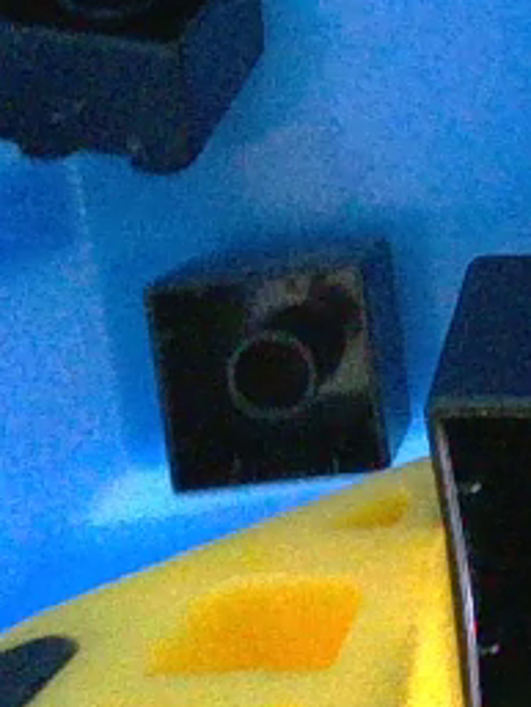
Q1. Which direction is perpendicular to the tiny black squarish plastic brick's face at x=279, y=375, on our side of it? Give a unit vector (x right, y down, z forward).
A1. [-0.26, 0.27, -0.93]

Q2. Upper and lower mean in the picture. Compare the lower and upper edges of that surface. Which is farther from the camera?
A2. The lower edge.

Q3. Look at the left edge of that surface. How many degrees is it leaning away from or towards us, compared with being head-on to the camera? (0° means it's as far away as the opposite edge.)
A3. 15° away from us.

